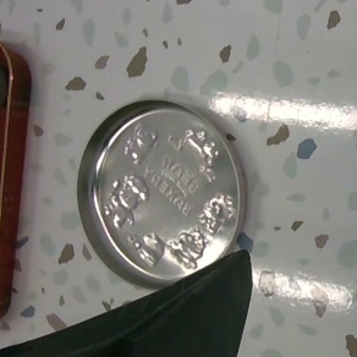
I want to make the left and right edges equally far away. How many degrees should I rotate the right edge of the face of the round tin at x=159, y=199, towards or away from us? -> Turn it 39° away from us.
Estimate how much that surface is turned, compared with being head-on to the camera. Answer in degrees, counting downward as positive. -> 4
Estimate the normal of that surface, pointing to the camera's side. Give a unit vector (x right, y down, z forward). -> x=-0.60, y=0.02, z=-0.80
